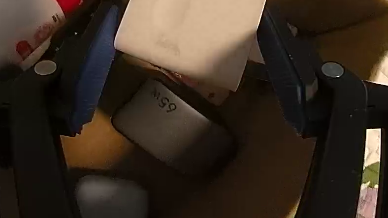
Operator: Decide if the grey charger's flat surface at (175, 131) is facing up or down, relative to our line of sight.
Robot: Down
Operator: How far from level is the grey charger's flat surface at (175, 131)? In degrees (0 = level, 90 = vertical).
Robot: 8°
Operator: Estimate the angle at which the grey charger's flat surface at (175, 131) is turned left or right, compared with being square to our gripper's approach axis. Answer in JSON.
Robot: {"direction": "right", "degrees": 7}
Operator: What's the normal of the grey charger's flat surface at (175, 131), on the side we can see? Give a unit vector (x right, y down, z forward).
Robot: [0.11, 0.22, -0.97]
